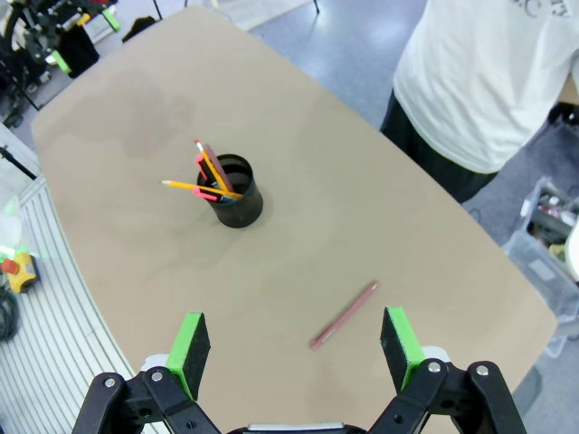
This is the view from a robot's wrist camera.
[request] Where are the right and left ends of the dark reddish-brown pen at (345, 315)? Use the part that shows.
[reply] (378, 282) and (311, 348)
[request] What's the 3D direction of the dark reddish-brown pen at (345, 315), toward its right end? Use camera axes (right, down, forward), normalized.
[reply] (0.73, -0.65, 0.21)
